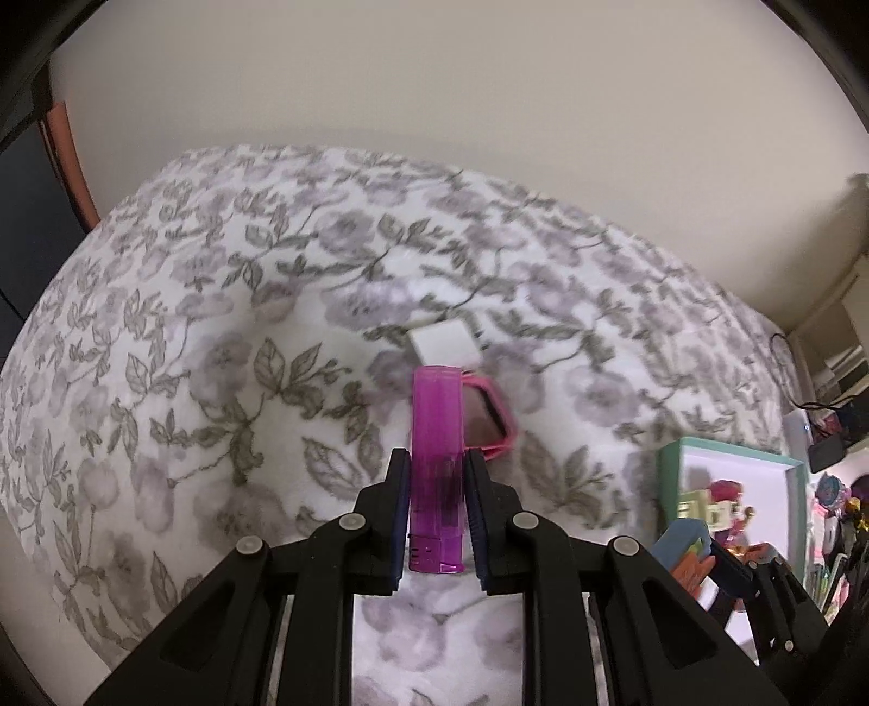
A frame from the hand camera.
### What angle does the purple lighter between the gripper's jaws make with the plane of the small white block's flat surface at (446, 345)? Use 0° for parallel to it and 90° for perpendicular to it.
8 deg

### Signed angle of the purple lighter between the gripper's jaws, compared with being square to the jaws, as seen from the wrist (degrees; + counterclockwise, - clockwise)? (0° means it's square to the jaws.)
0

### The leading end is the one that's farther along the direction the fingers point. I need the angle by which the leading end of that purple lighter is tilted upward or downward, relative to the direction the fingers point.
up by 53 deg

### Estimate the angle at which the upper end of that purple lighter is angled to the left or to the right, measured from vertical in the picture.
0 deg

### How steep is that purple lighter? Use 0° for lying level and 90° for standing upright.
7 deg

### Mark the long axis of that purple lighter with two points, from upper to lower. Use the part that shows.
(435, 366) and (436, 573)

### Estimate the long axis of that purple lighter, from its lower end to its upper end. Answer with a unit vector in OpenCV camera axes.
[0.00, -0.91, 0.42]

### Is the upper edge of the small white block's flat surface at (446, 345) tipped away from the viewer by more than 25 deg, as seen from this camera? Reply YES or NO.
YES

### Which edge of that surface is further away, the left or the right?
right

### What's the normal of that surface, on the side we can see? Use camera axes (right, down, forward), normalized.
[0.15, -0.54, -0.83]

